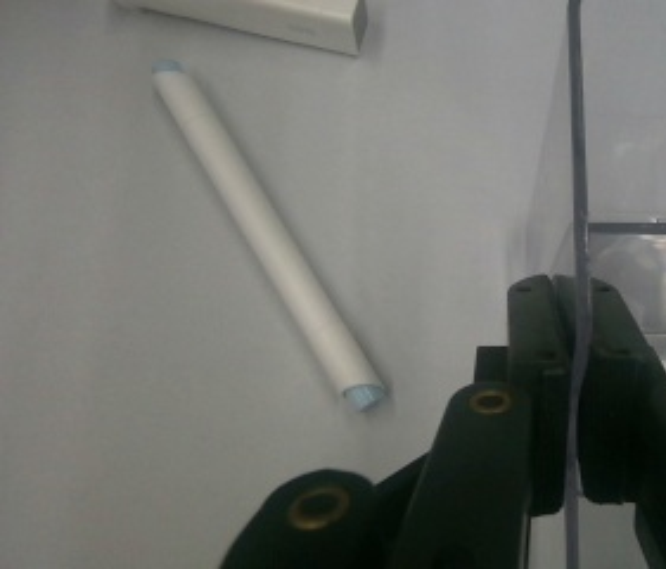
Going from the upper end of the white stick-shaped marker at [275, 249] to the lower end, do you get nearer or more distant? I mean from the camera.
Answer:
nearer
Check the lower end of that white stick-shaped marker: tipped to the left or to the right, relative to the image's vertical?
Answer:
to the right
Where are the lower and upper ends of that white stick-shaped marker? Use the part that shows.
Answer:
[372, 405] and [160, 63]
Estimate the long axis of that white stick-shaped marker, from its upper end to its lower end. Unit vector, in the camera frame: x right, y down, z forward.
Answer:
[0.48, 0.80, -0.36]
